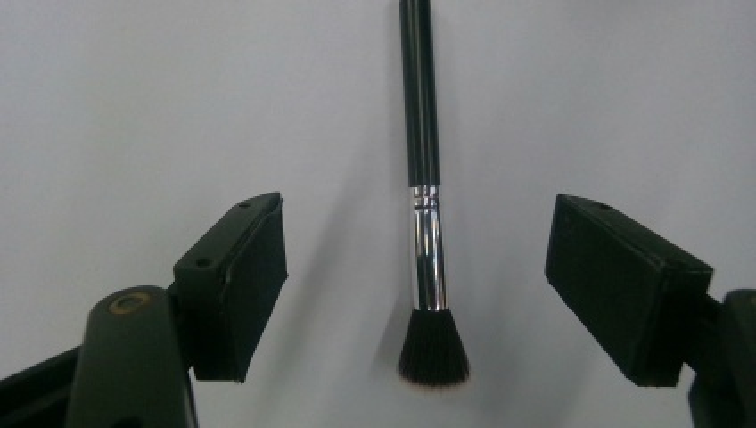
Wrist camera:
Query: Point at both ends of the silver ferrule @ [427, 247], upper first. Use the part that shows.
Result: [424, 185] and [429, 309]
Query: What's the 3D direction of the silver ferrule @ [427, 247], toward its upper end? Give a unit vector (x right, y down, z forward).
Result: (-0.04, -1.00, 0.06)
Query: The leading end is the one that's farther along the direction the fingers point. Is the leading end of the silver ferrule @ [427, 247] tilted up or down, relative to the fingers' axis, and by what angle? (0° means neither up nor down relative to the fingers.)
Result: 69° up
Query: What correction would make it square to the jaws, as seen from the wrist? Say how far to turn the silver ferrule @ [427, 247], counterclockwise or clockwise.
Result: Turn it 2° clockwise
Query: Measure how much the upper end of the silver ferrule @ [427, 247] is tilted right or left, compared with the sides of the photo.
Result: 3° left
